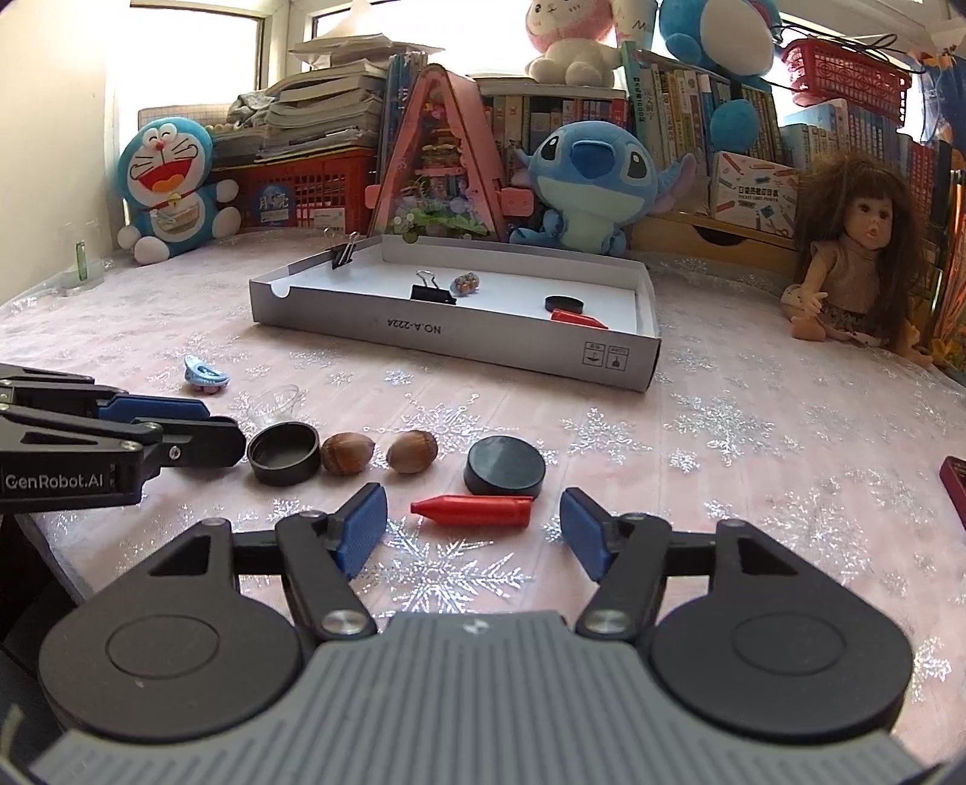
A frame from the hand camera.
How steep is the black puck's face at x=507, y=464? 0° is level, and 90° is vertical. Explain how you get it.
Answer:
Normal (right, down, forward): x=0.10, y=-0.85, z=-0.52
Up: x=0.05, y=-0.86, z=-0.51
Result: 3 degrees
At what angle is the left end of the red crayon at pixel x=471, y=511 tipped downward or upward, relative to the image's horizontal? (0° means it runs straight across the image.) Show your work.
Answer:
Ends: left x=410, y=509; right x=532, y=511
Result: up by 1 degree
